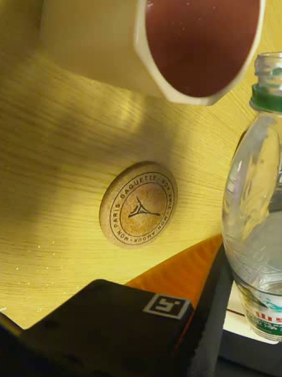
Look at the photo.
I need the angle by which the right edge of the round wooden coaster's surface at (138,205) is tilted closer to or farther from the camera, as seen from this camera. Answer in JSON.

{"direction": "farther", "degrees": 45}

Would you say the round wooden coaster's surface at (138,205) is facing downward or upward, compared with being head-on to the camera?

down

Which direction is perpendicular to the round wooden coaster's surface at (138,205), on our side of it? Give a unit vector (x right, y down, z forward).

(0.67, 0.29, -0.68)

